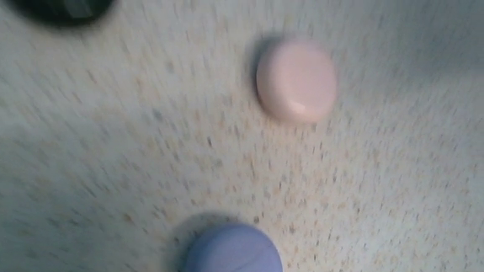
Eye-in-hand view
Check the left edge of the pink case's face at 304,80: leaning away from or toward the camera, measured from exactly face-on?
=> toward
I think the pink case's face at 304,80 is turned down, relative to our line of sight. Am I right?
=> no
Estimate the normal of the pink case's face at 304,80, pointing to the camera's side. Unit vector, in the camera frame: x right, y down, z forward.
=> (0.48, -0.25, -0.84)
